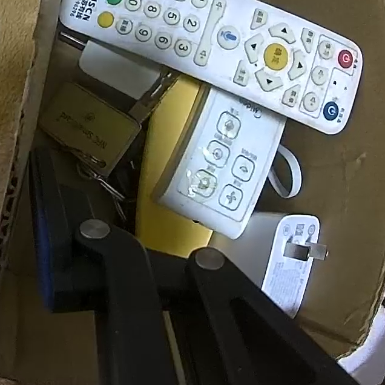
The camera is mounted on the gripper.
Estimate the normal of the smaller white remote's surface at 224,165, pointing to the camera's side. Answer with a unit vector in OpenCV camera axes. (0.40, 0.10, -0.91)
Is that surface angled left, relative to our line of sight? no
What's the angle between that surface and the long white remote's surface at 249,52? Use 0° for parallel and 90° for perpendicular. 28 degrees
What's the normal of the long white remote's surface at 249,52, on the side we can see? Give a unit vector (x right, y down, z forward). (-0.06, 0.20, -0.98)
